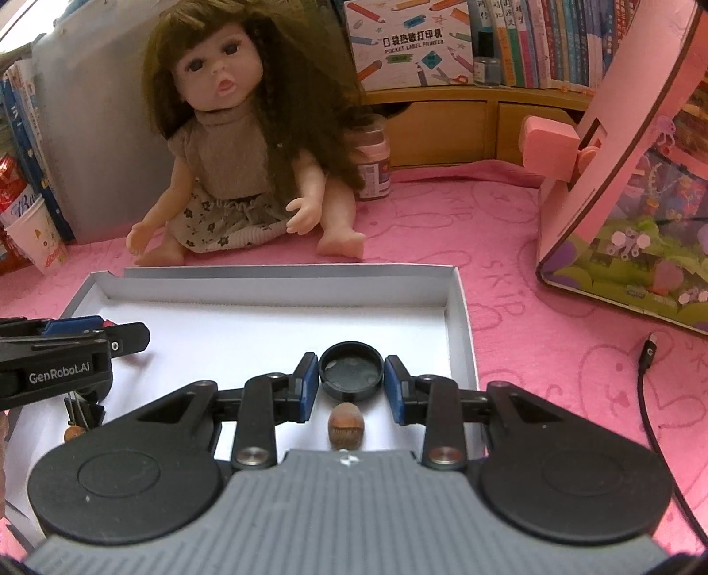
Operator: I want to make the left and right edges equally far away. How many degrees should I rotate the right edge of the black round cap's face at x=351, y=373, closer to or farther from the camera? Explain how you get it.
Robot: Normal (right, down, forward): x=-0.04, y=-0.58, z=-0.81
Result: Turn it 3 deg farther from the camera.
